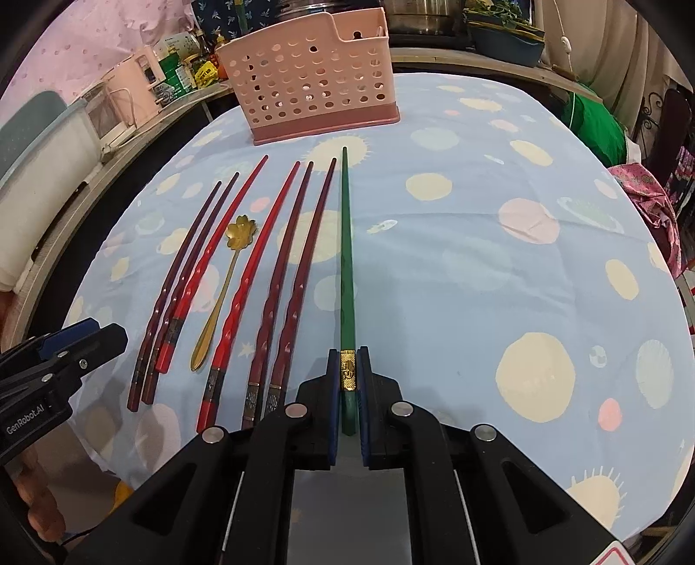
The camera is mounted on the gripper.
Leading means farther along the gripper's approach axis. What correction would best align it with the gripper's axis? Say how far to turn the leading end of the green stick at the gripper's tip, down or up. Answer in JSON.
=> {"turn": "down", "degrees": 40}
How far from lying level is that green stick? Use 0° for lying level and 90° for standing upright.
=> 3°
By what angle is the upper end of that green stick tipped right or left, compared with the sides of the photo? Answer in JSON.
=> {"direction": "left", "degrees": 1}
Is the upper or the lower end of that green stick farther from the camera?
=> upper
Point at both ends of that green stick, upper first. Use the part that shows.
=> (344,147) and (350,435)
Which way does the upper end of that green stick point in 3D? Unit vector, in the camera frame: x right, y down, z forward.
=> [-0.02, -0.80, 0.60]
